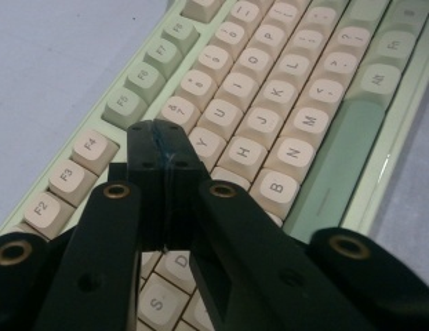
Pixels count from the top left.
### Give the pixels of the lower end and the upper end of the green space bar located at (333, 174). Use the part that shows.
(300, 240) and (369, 101)

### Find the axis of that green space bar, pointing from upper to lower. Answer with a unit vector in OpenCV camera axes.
[-0.48, 0.78, -0.41]

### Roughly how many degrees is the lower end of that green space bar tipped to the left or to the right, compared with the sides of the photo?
left by 26 degrees

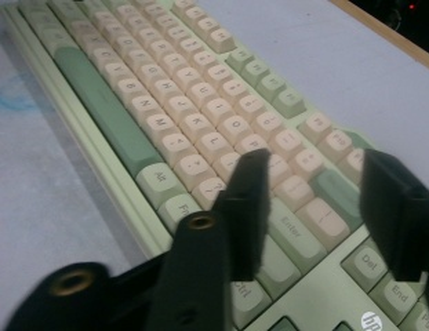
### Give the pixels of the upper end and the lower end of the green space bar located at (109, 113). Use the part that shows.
(62, 47) and (148, 169)

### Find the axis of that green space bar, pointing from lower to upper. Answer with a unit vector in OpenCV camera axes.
[-0.54, -0.67, 0.51]

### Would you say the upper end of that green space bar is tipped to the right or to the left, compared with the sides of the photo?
left

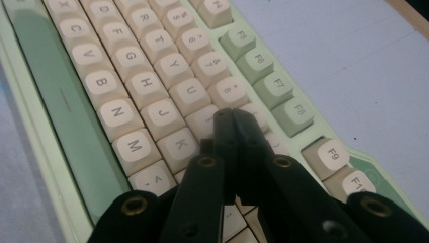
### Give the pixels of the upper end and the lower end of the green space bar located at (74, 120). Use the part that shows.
(27, 11) and (113, 212)

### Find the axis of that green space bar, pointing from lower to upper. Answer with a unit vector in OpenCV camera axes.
[-0.52, -0.81, 0.26]

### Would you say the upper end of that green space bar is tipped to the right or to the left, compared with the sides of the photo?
left

